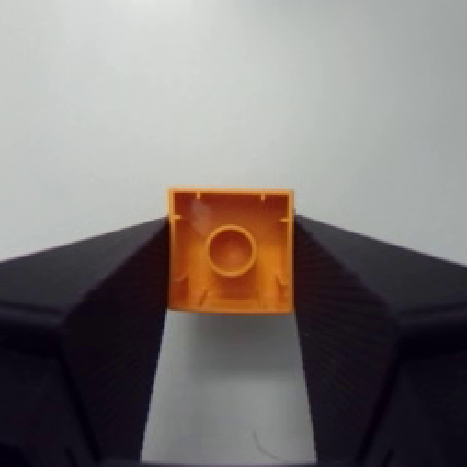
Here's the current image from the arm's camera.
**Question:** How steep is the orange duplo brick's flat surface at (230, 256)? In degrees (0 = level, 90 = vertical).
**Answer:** 2°

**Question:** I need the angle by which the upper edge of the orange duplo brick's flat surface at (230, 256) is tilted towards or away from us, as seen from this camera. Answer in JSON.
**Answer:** {"direction": "towards", "degrees": 7}

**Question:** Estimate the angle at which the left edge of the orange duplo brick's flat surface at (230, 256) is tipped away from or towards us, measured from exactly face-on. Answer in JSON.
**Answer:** {"direction": "towards", "degrees": 1}

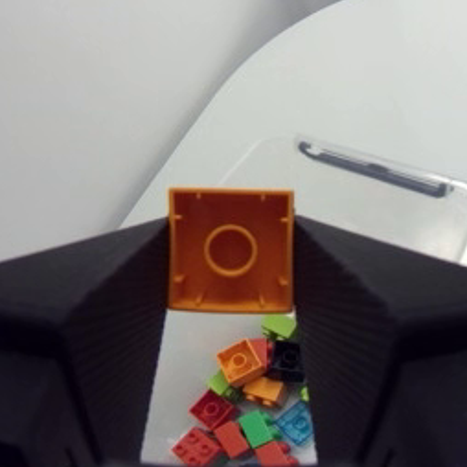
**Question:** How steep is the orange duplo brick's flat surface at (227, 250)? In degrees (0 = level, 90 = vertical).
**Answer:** 48°

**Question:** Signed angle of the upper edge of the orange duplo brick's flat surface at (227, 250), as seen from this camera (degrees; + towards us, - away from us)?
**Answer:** 12

